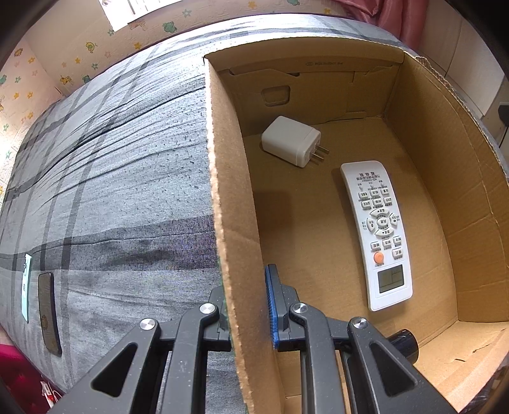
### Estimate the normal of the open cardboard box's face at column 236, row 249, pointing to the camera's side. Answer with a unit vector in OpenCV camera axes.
[0.92, -0.29, -0.28]

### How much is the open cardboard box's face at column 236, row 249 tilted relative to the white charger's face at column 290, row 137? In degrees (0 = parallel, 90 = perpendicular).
77 degrees

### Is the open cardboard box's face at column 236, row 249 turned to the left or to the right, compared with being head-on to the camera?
to the right

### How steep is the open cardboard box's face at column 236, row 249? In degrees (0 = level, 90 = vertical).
76 degrees

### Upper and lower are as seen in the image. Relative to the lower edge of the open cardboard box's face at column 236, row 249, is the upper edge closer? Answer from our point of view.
no

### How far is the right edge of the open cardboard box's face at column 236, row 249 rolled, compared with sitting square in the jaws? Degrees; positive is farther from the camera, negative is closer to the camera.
65

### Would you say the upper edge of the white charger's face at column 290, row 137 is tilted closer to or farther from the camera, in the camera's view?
farther from the camera

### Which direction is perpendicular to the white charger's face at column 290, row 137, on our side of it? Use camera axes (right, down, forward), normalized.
[-0.15, -0.35, -0.92]

